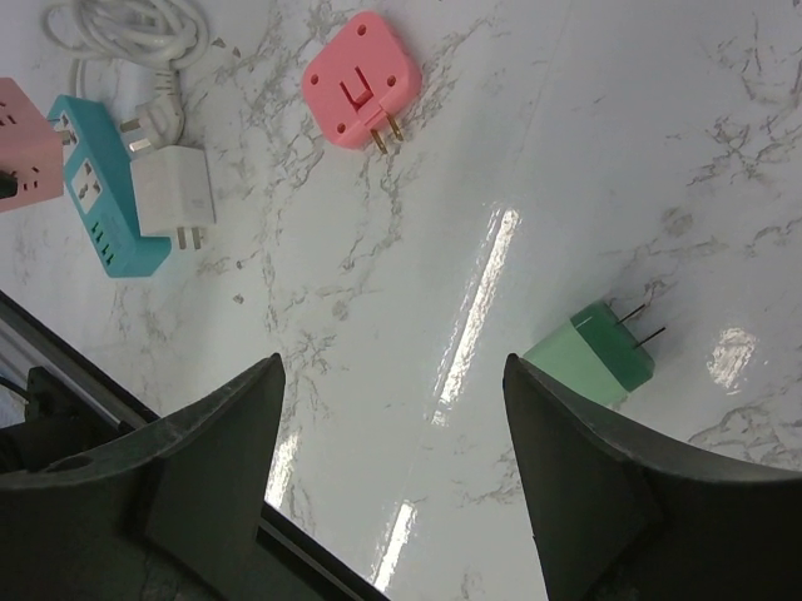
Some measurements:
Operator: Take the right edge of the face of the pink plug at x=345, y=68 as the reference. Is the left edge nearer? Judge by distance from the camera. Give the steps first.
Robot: Normal (right, down, forward): (-0.48, 0.12, -0.87)
Result: No
